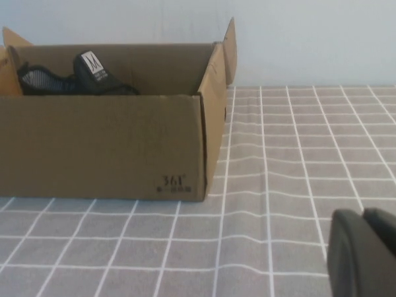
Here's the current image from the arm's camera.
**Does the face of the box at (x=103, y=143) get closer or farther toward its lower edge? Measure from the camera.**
farther

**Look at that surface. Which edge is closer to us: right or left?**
right

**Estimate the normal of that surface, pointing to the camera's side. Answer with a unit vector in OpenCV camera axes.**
x=-0.10, y=0.52, z=-0.85

